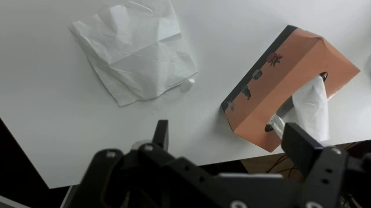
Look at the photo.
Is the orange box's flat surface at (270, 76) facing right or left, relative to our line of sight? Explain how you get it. Normal (right, down, forward): x=-0.83, y=-0.46, z=-0.31
Result: left
